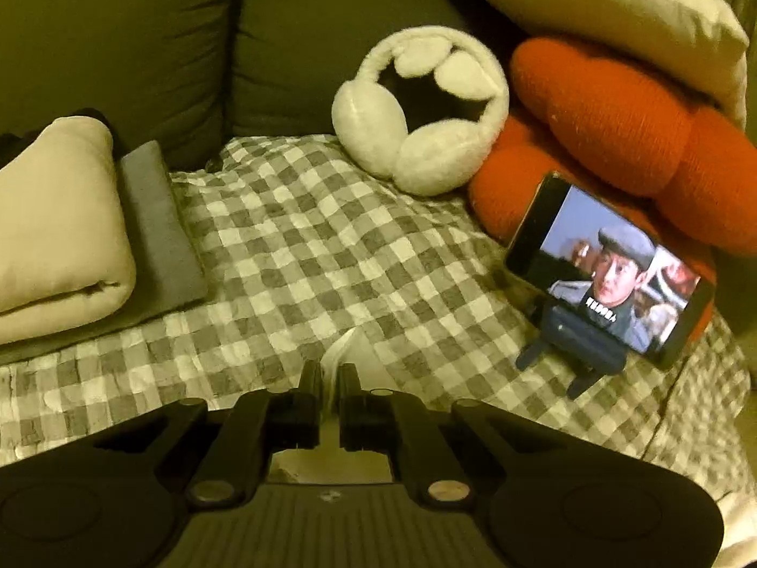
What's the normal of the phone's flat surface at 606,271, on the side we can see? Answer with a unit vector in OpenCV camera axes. [-0.25, 0.18, -0.95]
